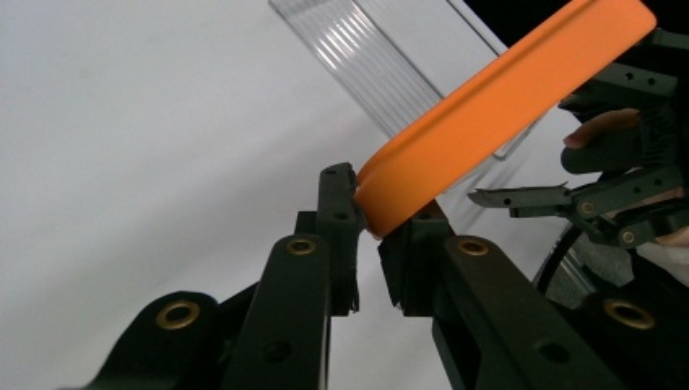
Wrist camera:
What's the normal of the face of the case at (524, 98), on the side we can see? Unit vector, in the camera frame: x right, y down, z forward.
(-0.02, 0.10, -0.99)
